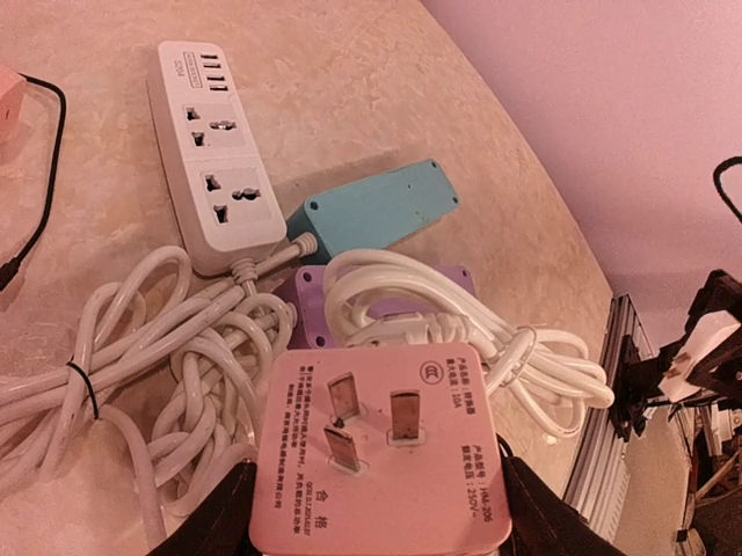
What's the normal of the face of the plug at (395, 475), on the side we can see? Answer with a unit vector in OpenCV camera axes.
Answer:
x=-0.05, y=-0.73, z=-0.68
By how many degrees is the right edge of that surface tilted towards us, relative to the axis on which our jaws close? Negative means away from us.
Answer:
1
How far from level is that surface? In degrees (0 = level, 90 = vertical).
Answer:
45 degrees
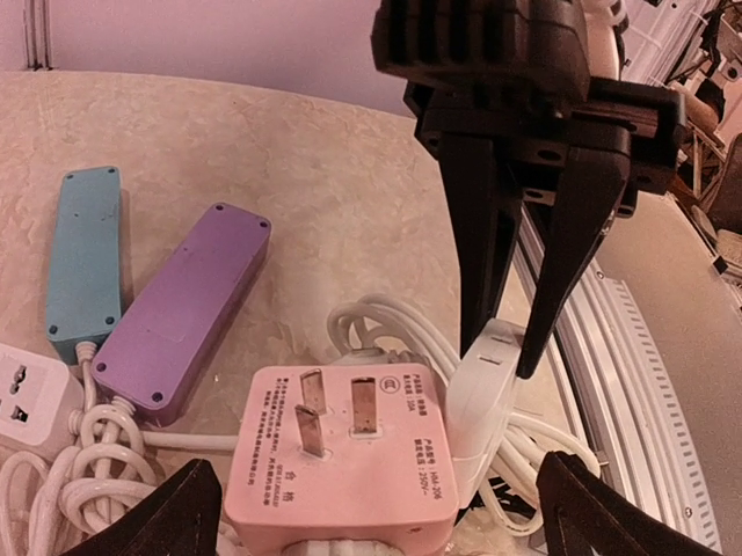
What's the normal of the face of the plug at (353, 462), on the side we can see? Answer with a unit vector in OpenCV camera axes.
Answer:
x=0.00, y=-0.85, z=-0.53
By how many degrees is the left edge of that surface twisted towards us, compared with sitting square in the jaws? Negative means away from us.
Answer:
1
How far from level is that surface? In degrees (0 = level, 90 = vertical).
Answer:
23 degrees
